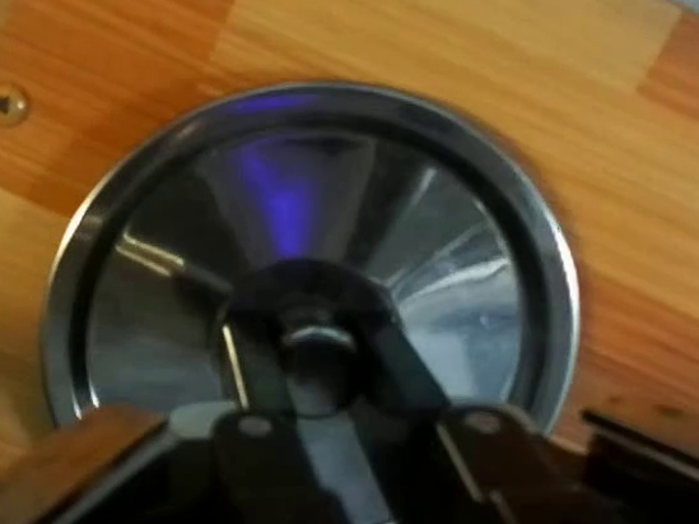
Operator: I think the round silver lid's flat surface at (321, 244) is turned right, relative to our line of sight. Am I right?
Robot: yes
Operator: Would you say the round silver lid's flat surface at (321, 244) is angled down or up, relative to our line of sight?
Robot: down
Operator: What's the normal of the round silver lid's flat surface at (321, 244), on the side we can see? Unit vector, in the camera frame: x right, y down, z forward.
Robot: [0.17, 0.18, -0.97]
